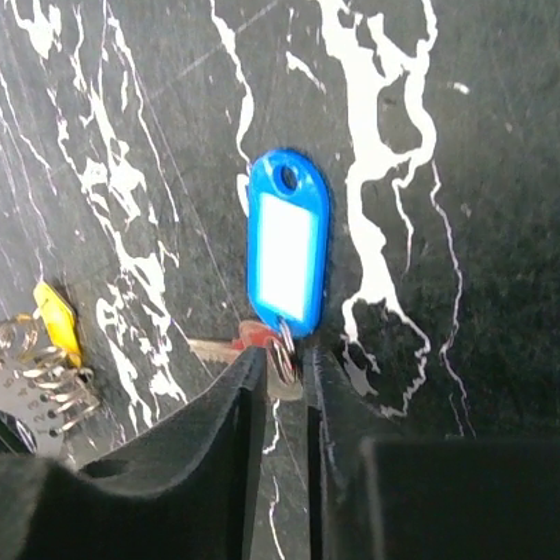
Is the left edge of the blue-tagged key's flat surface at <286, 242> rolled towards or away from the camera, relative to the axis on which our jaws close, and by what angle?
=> 42 degrees away from the camera
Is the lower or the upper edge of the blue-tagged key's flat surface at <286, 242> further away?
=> the lower edge
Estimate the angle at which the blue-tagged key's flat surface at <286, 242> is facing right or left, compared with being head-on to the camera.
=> 47 degrees left
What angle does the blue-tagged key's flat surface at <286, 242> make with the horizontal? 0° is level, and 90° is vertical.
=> 2 degrees
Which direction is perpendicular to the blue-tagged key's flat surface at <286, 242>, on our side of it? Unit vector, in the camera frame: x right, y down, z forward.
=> (-0.70, 0.36, -0.62)
